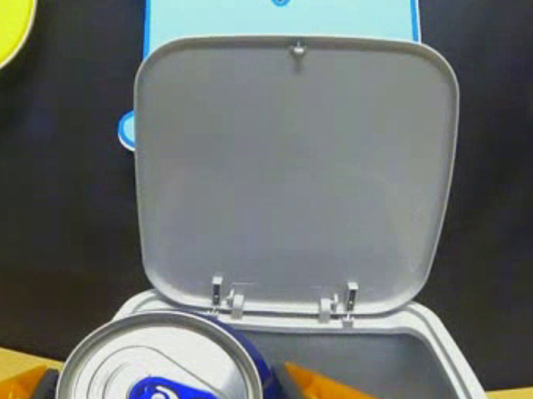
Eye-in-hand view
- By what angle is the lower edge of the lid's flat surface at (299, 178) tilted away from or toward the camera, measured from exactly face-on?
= 21 degrees away from the camera.
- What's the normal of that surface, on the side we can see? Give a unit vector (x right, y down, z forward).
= (-0.03, 0.41, -0.91)
